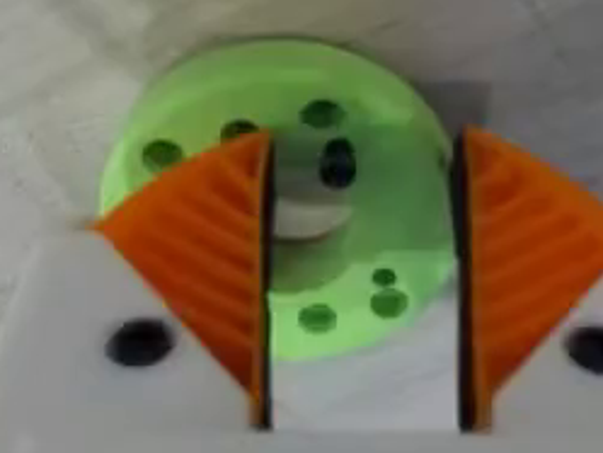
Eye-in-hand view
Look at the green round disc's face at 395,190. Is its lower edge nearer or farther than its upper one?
farther
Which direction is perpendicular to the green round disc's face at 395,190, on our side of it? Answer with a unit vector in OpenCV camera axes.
[-0.05, 0.60, -0.80]
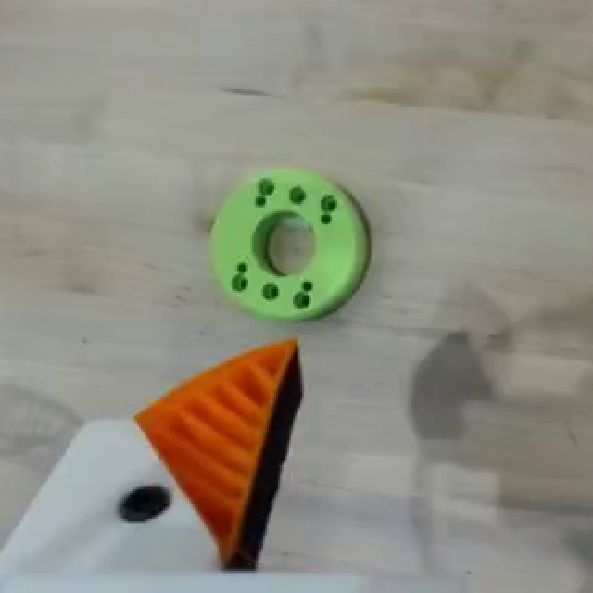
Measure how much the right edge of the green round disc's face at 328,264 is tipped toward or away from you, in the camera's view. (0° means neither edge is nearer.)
16° toward
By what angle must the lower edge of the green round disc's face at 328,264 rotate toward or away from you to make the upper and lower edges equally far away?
turn it 7° away from me
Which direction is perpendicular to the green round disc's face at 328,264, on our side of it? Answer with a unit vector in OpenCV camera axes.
[-0.32, -0.07, -0.94]
